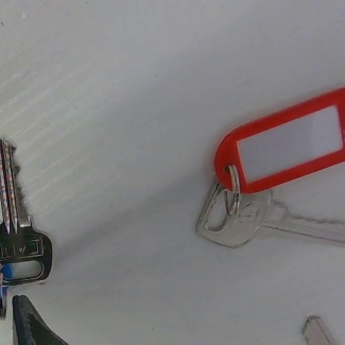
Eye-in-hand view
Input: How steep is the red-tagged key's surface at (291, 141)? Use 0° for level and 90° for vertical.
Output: 4°
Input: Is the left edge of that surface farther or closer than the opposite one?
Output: closer
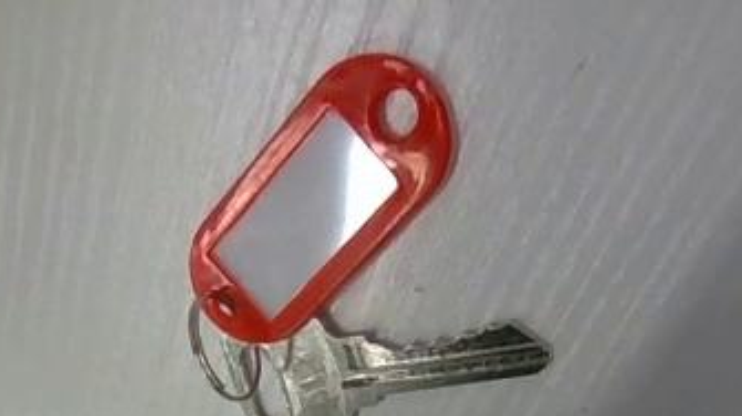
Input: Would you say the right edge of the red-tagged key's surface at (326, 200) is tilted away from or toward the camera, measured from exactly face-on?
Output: toward
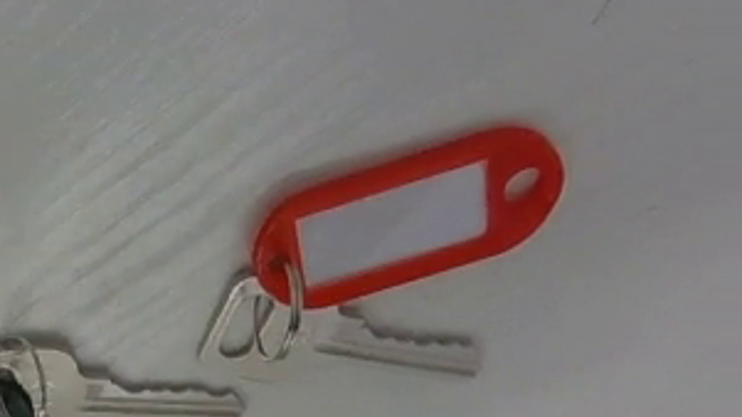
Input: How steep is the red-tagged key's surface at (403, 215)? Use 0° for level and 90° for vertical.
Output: 3°
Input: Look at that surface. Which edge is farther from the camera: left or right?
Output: right
